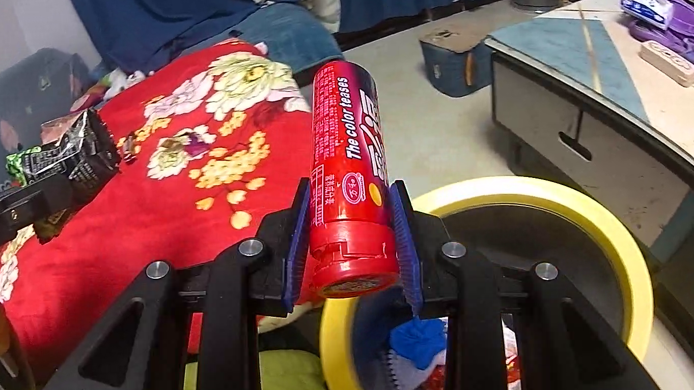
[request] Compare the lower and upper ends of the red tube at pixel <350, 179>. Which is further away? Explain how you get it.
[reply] Ends: lower <358, 296>; upper <343, 60>
Axis, upper to lower (right, down, forward): [0.05, 0.90, -0.43]
Result: the upper end
